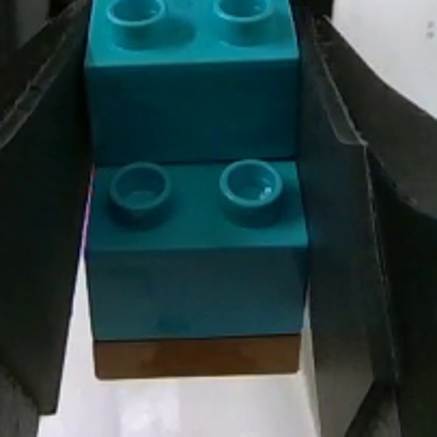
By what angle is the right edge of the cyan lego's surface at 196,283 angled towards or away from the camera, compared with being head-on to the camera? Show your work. Normal (right, down, forward): x=0.03, y=0.74, z=-0.67
Result: Away by 1°
